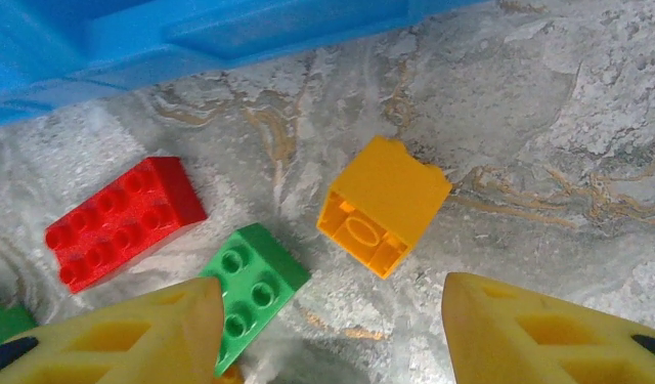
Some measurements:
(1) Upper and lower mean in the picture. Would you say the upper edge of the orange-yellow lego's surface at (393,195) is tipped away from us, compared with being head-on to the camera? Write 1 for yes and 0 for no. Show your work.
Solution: Normal (right, down, forward): x=0.18, y=-0.49, z=-0.86
Result: 1
